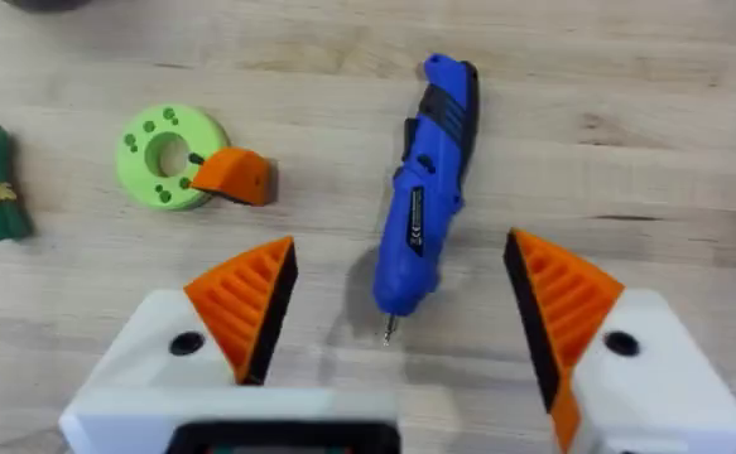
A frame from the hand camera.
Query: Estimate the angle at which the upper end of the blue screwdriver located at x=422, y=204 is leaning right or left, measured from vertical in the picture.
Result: right by 15 degrees
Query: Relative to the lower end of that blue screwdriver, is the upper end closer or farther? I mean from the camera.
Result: farther
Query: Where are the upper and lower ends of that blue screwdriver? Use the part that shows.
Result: x=461, y=59 and x=384, y=344
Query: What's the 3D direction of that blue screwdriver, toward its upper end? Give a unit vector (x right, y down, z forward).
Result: (0.27, -0.96, 0.10)
